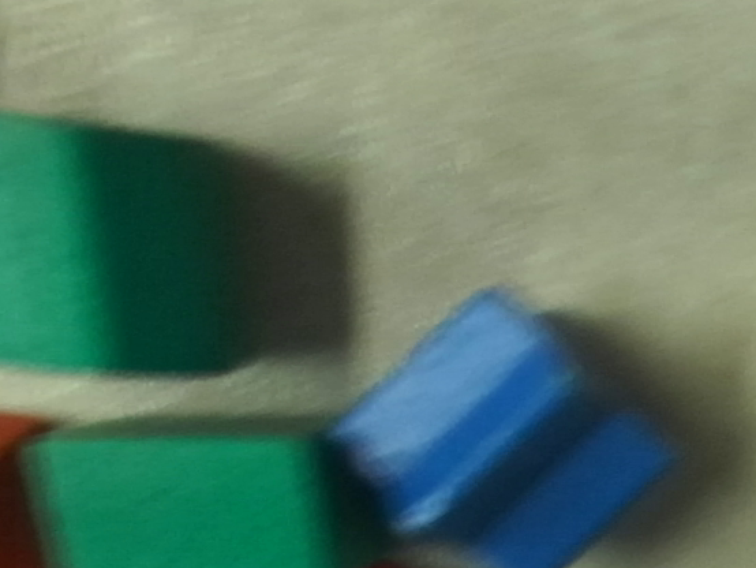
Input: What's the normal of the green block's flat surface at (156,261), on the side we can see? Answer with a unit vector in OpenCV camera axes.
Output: (0.86, -0.05, -0.51)
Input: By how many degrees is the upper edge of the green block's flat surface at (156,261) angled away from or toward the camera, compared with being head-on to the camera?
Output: away by 6 degrees
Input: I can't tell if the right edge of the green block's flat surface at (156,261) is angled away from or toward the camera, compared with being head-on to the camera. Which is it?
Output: away
